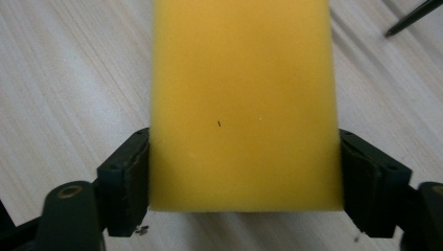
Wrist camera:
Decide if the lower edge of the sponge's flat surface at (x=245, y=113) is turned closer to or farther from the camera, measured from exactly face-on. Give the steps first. Normal (right, down, forward): (0.00, -0.10, -0.99)
Result: Closer.
